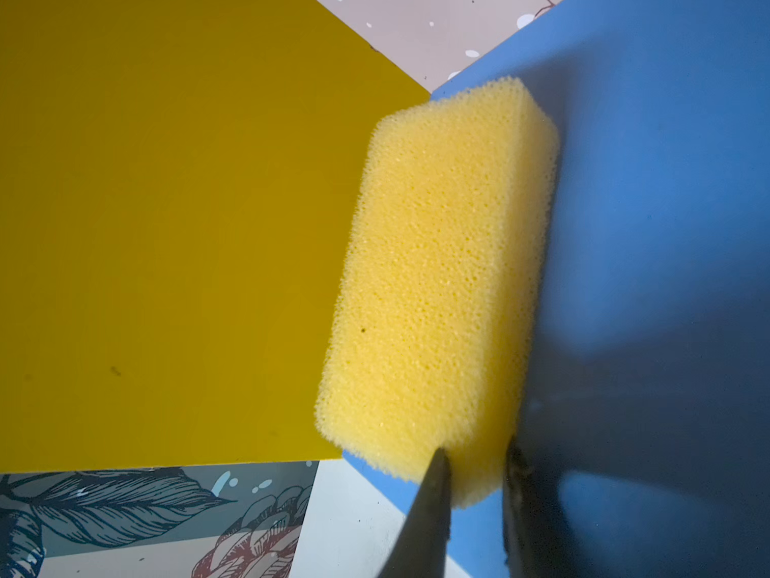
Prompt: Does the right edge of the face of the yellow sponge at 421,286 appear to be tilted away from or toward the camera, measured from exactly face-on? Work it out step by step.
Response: Normal (right, down, forward): (-0.74, -0.18, -0.65)
Result: toward

